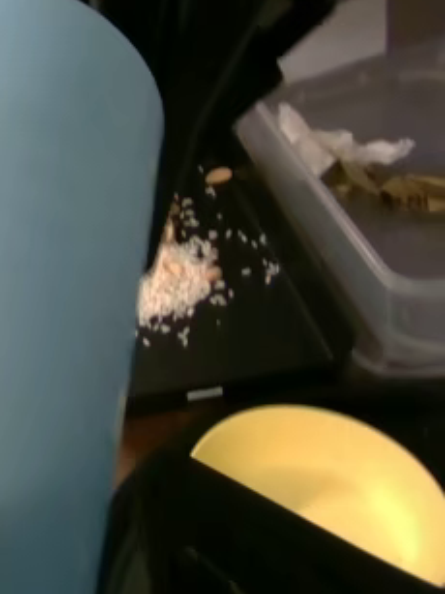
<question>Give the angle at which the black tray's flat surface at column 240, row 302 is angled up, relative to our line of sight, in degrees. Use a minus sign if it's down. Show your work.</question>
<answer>Normal (right, down, forward): [-0.07, -0.60, -0.80]
Result: 37</answer>
